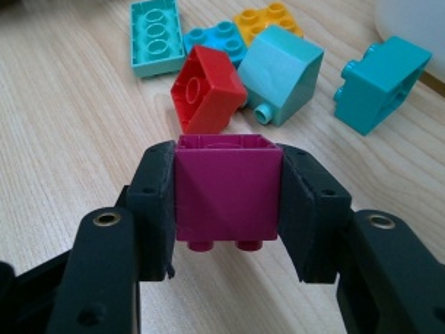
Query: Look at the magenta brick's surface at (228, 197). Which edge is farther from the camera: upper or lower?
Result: lower
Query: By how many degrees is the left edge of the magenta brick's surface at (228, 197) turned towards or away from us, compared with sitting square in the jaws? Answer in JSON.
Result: {"direction": "away", "degrees": 1}
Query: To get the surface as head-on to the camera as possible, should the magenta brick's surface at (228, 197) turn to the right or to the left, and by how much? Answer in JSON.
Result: {"turn": "left", "degrees": 5}
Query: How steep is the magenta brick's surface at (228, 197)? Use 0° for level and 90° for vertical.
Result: 44 deg
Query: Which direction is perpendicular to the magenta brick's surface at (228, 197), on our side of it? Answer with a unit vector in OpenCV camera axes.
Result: x=0.06, y=0.22, z=-0.97
